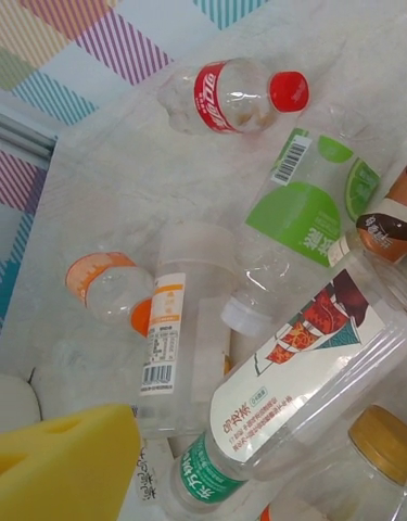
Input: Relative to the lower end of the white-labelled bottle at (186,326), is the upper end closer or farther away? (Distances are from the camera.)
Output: farther away
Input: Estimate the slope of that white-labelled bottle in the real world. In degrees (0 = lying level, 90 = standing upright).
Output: 1 degree
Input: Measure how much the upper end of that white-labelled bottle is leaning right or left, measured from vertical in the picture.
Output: 6 degrees right
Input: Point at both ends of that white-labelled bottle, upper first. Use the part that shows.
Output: (197,222) and (174,437)
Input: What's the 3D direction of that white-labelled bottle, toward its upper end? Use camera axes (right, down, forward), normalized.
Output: x=0.09, y=-0.94, z=0.33
